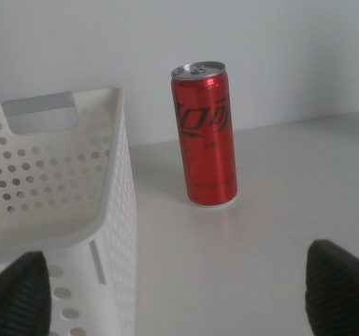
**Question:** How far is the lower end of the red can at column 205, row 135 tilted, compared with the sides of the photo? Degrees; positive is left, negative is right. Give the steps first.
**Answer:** Ends: lower column 210, row 206; upper column 199, row 61
Result: -4

